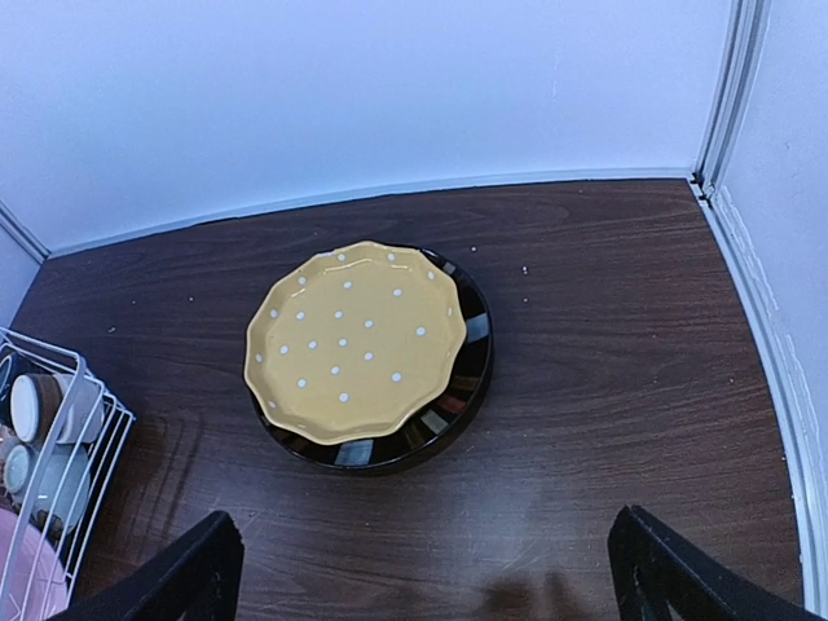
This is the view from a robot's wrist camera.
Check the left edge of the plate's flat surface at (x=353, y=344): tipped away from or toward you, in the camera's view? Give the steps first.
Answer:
Normal (right, down, forward): [-0.17, -0.54, -0.82]
Result: Away
